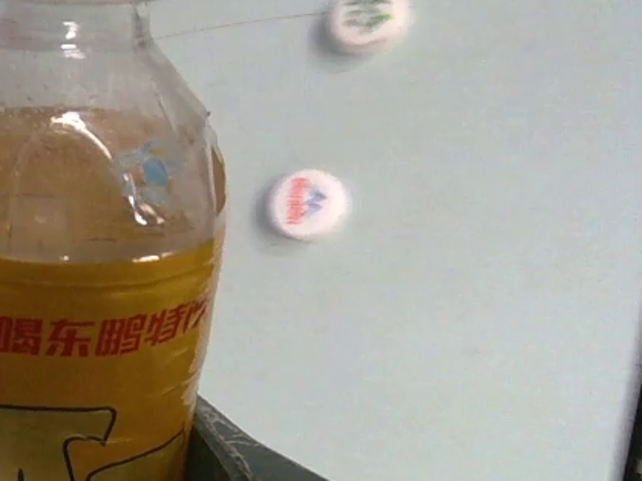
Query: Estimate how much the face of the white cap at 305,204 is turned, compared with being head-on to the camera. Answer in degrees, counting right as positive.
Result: -17
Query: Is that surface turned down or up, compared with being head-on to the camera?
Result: up
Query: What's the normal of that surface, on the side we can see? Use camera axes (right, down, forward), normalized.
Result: [-0.26, -0.18, -0.95]
